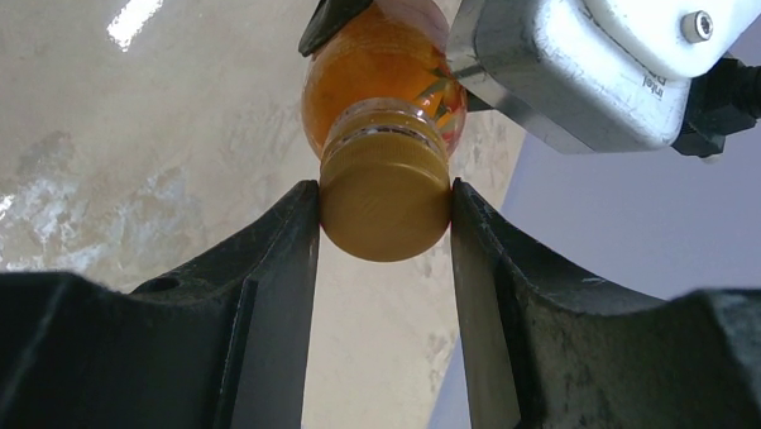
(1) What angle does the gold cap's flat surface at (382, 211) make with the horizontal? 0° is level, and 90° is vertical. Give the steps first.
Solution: Normal (right, down, forward): [0.00, 0.55, -0.83]
Up: [0.69, 0.13, -0.71]
Result: 48°
